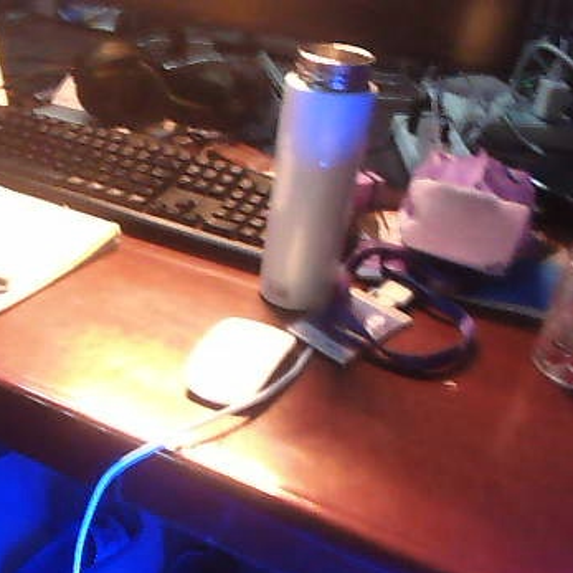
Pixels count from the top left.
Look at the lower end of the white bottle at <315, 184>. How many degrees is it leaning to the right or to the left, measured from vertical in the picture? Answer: 10° left.
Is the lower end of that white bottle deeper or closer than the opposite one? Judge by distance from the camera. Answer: Deeper.
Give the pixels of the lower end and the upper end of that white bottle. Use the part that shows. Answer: <292, 309> and <340, 44>
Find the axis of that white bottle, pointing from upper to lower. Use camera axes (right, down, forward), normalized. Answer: x=-0.14, y=0.87, z=0.47
